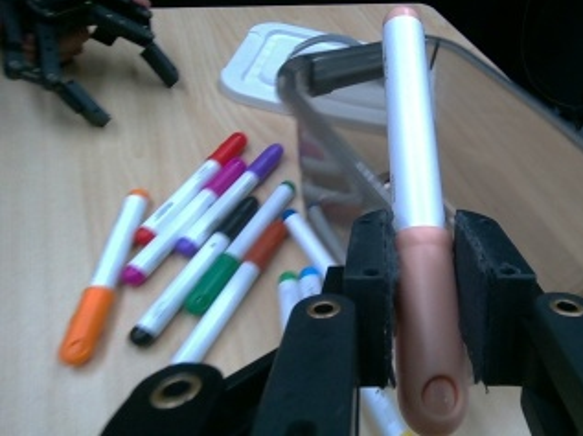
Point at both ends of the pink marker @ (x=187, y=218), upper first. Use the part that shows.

(x=241, y=160) and (x=126, y=282)

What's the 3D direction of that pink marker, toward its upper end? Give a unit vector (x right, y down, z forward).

x=0.48, y=-0.70, z=0.53

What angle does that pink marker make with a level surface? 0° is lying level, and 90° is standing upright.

2°.

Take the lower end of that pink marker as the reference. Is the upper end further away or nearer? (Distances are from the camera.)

Further away.

